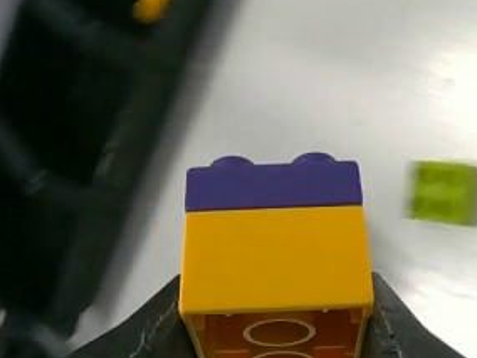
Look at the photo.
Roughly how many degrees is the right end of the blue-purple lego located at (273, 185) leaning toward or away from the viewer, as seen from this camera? 3 degrees away from the viewer
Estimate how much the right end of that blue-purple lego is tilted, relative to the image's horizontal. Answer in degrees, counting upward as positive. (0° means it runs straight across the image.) 3
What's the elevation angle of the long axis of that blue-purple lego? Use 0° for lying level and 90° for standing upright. 46 degrees
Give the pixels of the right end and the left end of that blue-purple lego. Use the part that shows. (361, 180) and (184, 189)
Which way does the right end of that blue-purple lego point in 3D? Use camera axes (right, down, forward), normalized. x=1.00, y=-0.05, z=0.00
